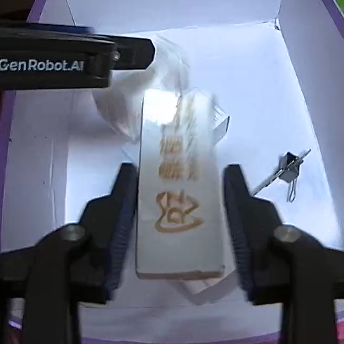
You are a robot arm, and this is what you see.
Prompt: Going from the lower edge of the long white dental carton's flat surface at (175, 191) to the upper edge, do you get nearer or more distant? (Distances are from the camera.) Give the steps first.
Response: Normal (right, down, forward): (-0.05, -0.36, -0.93)
Result: More distant

